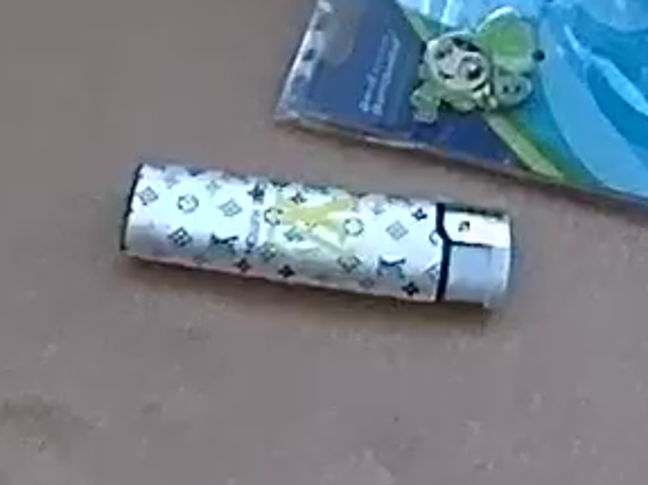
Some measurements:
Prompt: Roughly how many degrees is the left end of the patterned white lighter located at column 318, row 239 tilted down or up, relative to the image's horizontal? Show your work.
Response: Ends: left column 125, row 206; right column 512, row 267
Result: 9° up

